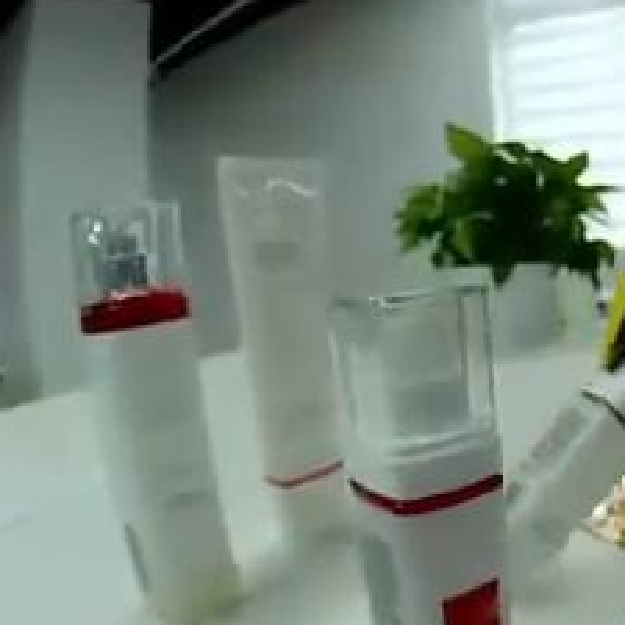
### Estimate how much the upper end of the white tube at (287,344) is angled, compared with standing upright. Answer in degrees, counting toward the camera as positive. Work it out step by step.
Ends: upper (274,150); lower (313,539)
Axis, lower to upper (right, down, forward): [-0.10, -1.00, 0.02]
Up: [-0.10, -0.99, -0.05]
Result: -4

